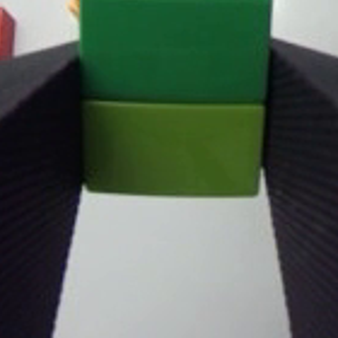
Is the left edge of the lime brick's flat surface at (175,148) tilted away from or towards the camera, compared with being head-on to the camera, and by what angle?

away from the camera by 3°

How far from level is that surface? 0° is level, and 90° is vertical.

43°

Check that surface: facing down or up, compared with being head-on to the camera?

down

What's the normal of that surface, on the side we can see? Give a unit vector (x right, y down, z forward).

x=-0.06, y=0.52, z=-0.86

